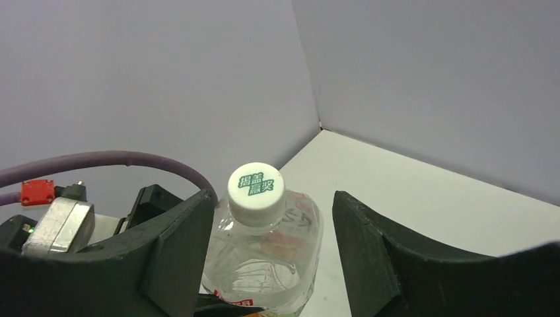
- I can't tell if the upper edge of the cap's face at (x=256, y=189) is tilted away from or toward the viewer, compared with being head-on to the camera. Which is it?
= away
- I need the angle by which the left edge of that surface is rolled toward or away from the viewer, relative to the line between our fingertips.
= 0 deg
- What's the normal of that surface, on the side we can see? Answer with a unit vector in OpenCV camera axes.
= x=0.01, y=-0.57, z=-0.82
